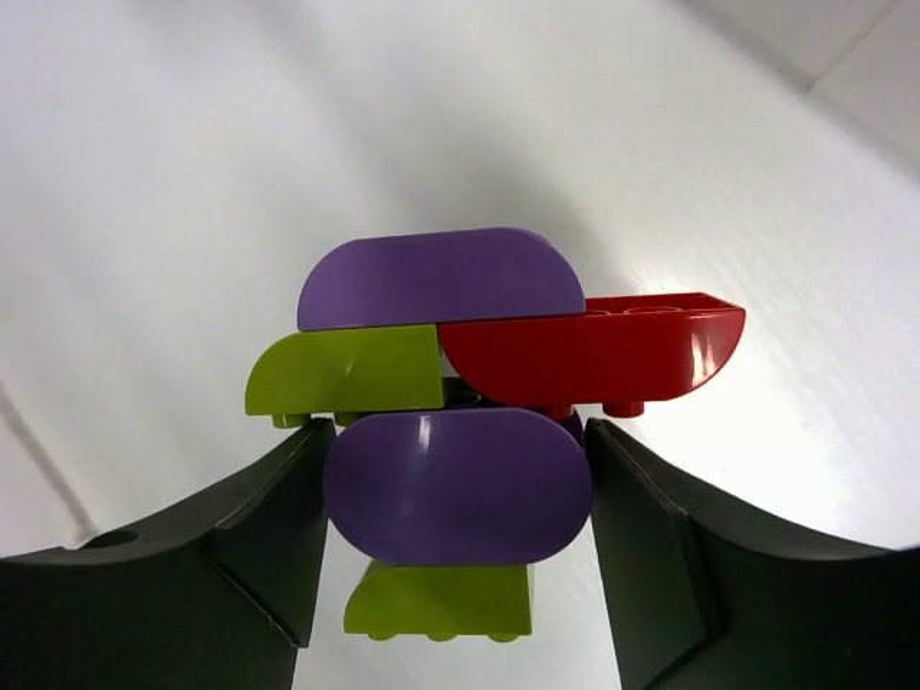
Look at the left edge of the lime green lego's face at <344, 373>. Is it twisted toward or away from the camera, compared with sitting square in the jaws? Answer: away
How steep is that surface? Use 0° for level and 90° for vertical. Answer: 9 degrees
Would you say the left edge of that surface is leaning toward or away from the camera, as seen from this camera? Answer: away
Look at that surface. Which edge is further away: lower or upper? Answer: lower
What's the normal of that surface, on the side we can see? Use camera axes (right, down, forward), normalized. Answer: x=-0.18, y=0.21, z=-0.96
